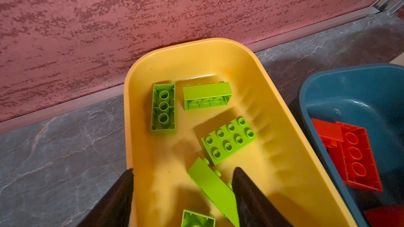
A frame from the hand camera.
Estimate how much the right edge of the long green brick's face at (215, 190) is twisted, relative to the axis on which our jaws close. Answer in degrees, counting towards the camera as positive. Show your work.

Normal (right, down, forward): x=0.07, y=-0.34, z=-0.94
Line between the fingertips: x=0.99, y=-0.01, z=0.13
Result: 3

